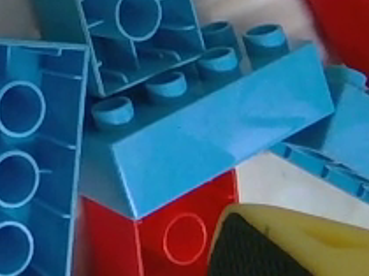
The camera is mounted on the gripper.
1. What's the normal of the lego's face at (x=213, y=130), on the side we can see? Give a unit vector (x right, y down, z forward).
x=0.66, y=0.17, z=-0.73
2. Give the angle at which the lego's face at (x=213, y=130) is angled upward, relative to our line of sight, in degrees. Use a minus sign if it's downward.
-12
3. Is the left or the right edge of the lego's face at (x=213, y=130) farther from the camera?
right
